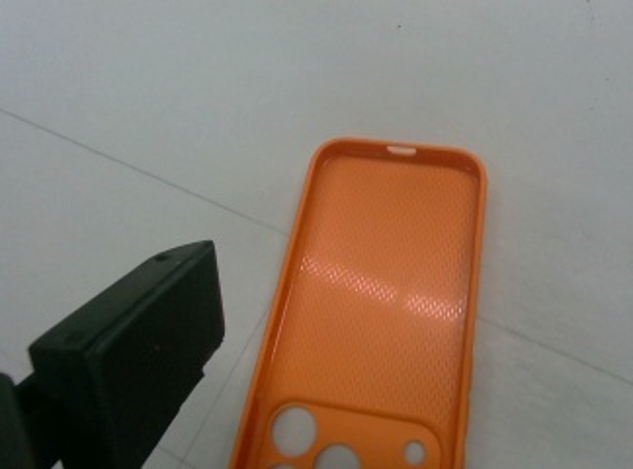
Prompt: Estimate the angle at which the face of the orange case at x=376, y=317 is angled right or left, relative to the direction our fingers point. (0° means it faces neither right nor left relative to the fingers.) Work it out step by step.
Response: Normal (right, down, forward): (-0.23, -0.36, -0.91)
Fingers: (0.16, -0.30, 0.94)
Result: left by 6 degrees

